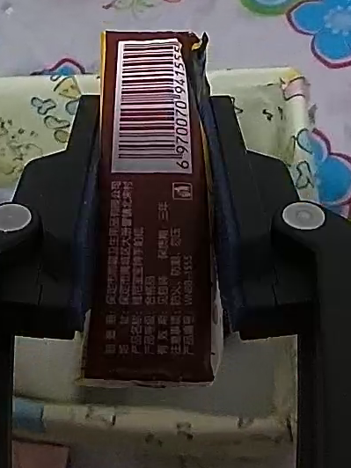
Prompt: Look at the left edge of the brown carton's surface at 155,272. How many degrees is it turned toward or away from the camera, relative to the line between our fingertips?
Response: away by 2°

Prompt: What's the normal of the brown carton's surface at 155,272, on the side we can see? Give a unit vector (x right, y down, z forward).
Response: [0.01, -0.16, -0.99]

